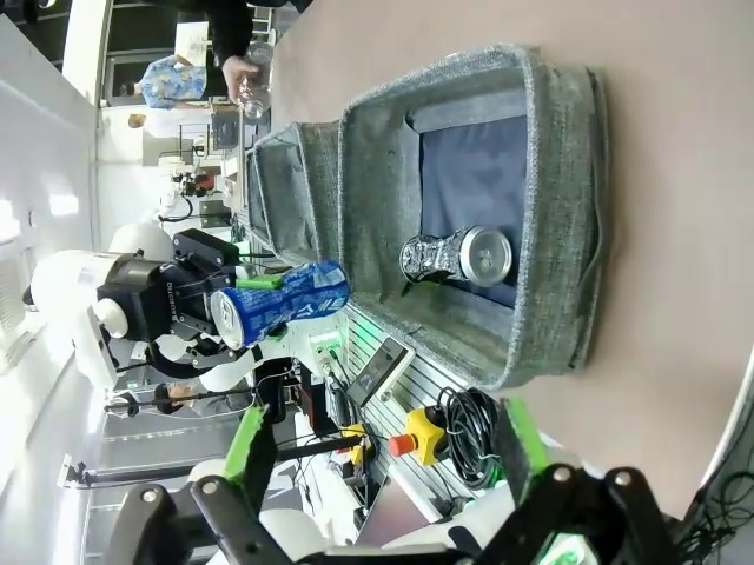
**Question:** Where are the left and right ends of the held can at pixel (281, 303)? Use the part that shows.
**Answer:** (216, 330) and (346, 277)

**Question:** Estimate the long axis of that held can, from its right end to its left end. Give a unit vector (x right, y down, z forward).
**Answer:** (-0.65, 0.29, -0.70)

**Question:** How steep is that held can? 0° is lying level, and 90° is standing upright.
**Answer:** 66 degrees.

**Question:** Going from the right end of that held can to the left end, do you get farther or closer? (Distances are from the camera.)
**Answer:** Closer.

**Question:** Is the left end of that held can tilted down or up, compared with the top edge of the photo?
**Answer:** Down.

